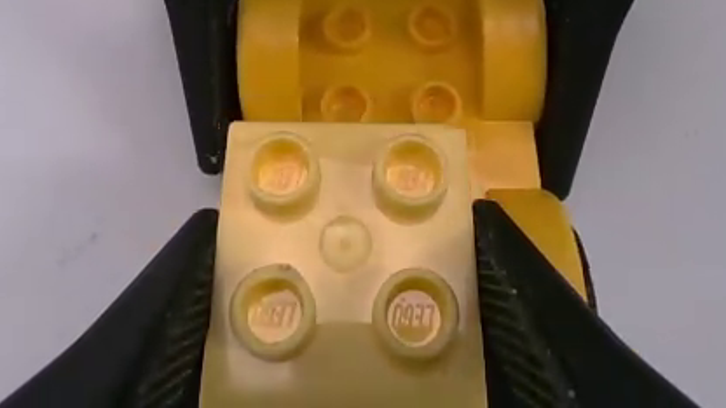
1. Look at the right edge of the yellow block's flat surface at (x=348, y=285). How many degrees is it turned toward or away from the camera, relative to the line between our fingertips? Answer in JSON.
{"direction": "toward", "degrees": 3}
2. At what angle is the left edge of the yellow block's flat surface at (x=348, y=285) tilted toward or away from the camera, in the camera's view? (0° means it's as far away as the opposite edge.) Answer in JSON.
{"direction": "away", "degrees": 3}
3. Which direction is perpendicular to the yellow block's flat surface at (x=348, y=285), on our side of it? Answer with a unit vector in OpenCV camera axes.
(-0.03, -0.18, -0.98)
